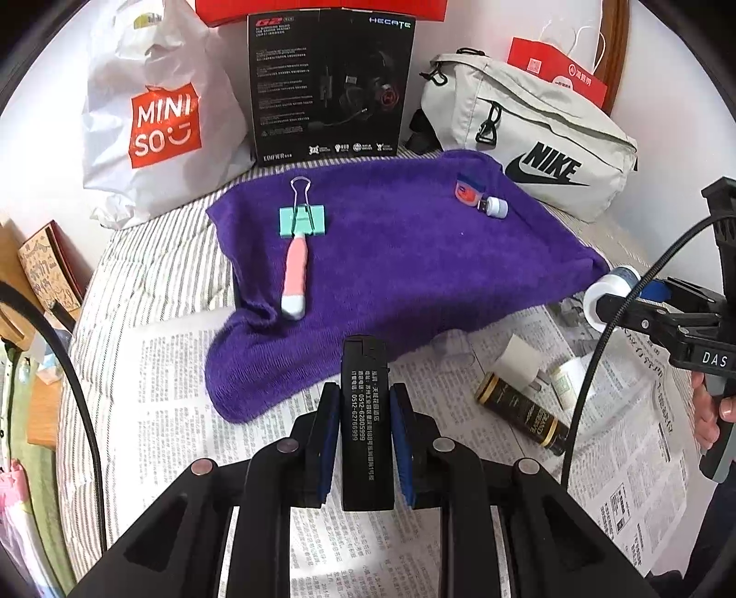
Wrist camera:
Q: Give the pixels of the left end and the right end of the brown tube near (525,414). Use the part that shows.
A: (481,382) and (568,445)
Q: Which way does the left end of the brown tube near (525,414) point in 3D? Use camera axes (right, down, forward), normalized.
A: (-0.76, -0.51, 0.40)
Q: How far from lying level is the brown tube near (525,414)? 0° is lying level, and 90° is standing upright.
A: 2°.
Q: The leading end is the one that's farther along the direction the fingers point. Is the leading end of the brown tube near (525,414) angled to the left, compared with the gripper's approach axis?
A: Yep.
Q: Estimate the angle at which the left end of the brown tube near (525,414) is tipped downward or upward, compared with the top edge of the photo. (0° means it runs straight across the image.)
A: 36° up.
